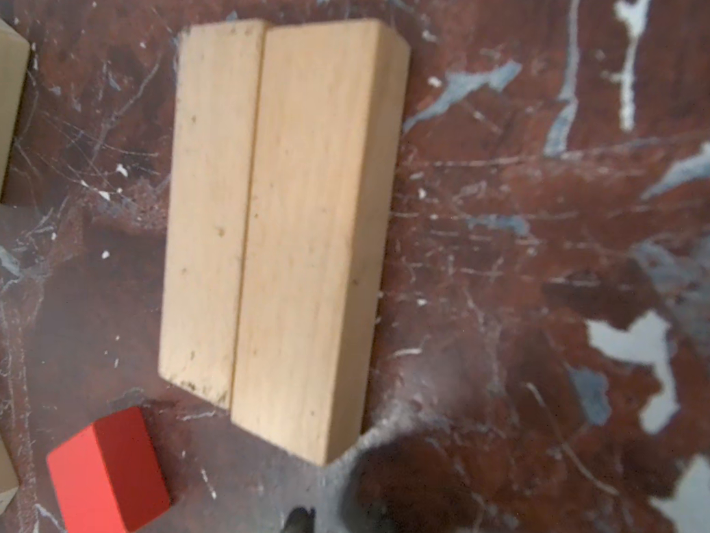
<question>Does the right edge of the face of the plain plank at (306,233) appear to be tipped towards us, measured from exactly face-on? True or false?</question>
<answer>True.</answer>
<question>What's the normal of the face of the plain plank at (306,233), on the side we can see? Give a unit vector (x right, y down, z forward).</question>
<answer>[-0.47, 0.06, -0.88]</answer>
